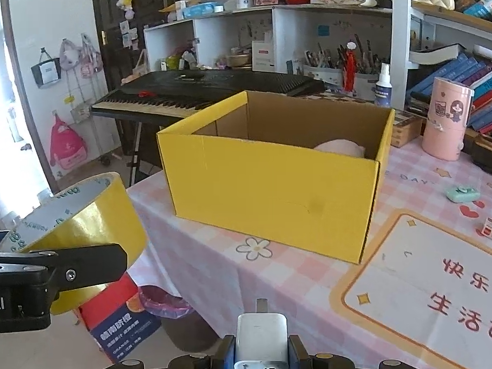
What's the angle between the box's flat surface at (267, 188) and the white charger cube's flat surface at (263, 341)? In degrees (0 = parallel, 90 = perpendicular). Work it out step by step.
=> Normal (right, down, forward): [-0.45, 0.48, -0.75]
Other normal: [-0.01, -0.88, -0.48]
Result: 87 degrees
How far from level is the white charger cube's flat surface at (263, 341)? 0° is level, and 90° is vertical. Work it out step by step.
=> Normal (right, down, forward): [-0.01, -0.88, -0.48]
Up: [-0.07, -0.87, -0.50]
Result: 3 degrees
